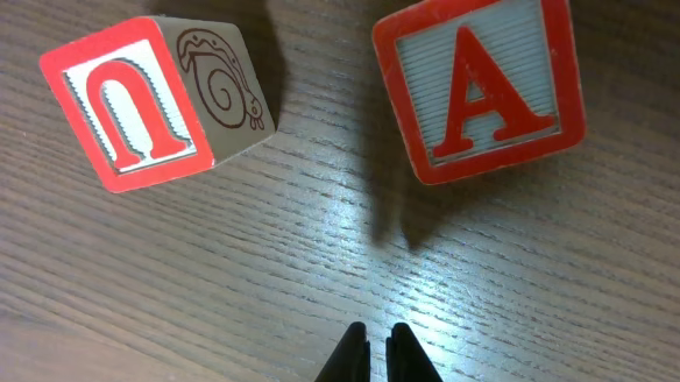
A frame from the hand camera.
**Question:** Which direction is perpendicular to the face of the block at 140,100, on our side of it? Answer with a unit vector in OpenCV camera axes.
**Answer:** x=-0.24, y=0.33, z=-0.91

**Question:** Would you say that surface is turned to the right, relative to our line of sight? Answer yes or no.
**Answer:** No.

